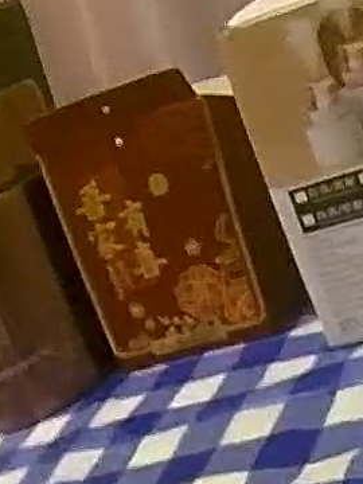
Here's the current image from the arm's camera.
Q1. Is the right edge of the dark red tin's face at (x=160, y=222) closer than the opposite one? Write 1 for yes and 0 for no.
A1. 1

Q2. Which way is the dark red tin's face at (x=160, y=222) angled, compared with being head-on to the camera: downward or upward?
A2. Down

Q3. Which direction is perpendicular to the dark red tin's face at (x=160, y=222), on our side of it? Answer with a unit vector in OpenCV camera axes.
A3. x=-0.38, y=0.35, z=-0.85

